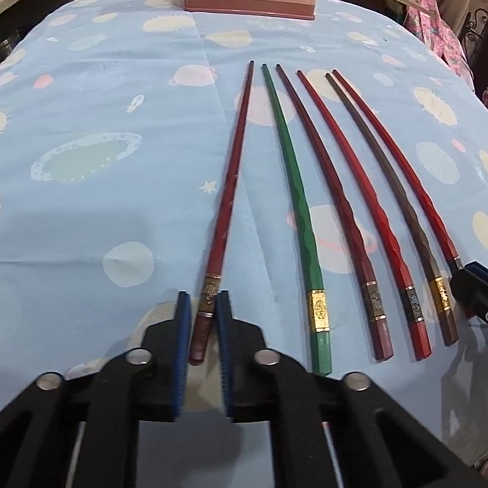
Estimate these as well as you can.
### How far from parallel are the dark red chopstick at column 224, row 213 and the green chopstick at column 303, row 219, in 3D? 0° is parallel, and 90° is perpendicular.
11 degrees

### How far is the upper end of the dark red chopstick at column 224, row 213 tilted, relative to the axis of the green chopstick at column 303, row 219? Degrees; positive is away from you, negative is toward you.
1

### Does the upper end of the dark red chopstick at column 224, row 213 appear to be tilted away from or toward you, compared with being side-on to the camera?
away

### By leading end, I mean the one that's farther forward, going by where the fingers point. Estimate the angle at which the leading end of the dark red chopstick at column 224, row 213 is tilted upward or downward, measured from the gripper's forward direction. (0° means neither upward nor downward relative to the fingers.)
up by 44 degrees

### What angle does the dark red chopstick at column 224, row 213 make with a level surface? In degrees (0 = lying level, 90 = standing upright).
0 degrees

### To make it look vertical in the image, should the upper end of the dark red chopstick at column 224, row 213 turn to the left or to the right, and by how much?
turn it left by 11 degrees

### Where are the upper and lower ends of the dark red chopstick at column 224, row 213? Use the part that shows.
column 251, row 61 and column 194, row 365

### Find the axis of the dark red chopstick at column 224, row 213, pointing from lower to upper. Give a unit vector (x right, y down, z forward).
x=0.13, y=-0.88, z=0.47

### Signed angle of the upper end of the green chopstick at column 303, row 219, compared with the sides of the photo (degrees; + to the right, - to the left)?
-11

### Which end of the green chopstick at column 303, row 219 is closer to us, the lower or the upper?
lower

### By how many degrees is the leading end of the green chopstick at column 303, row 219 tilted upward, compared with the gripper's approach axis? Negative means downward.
44

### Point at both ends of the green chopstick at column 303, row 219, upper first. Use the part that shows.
column 262, row 66 and column 323, row 375

